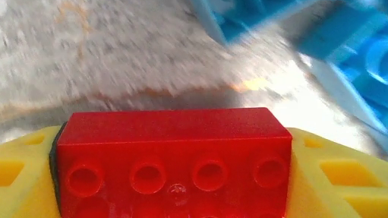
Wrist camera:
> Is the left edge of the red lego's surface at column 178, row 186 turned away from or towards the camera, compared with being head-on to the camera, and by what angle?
Towards the camera by 5°
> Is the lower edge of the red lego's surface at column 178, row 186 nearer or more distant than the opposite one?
More distant
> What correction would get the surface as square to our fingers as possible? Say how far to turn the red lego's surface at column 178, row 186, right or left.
Turn it left by 4°
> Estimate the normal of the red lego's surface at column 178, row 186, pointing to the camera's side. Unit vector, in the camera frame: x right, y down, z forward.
[0.13, 0.31, -0.94]
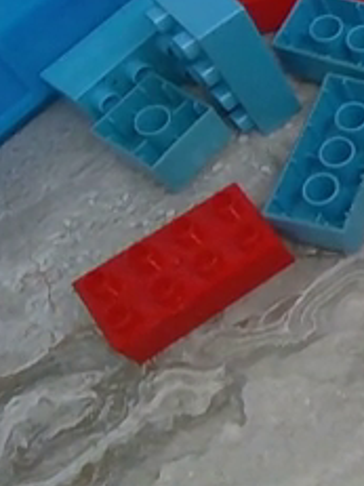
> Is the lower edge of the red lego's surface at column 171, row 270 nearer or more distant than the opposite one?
Nearer
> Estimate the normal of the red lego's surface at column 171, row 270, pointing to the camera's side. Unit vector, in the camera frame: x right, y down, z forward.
[-0.37, -0.35, -0.86]
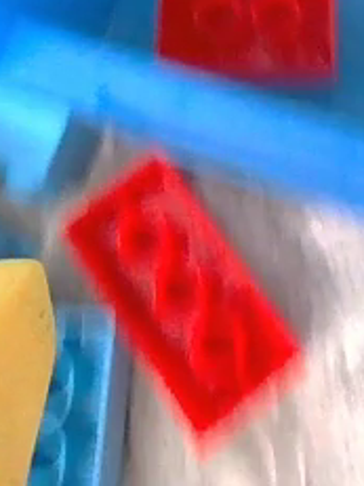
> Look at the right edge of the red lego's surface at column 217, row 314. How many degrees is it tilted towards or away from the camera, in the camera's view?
Towards the camera by 12°
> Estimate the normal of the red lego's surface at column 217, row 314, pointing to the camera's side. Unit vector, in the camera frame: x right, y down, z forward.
[-0.25, -0.01, -0.97]
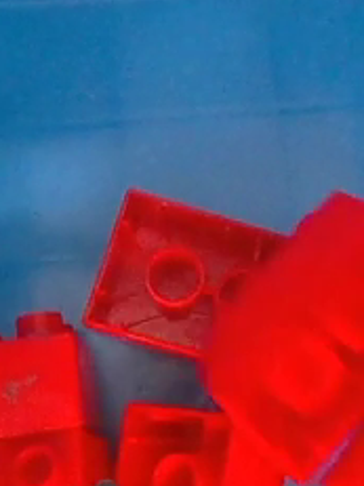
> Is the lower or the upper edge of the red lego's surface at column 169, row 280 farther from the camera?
The upper edge
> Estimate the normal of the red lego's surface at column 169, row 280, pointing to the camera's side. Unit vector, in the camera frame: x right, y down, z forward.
[-0.12, -0.23, -0.97]
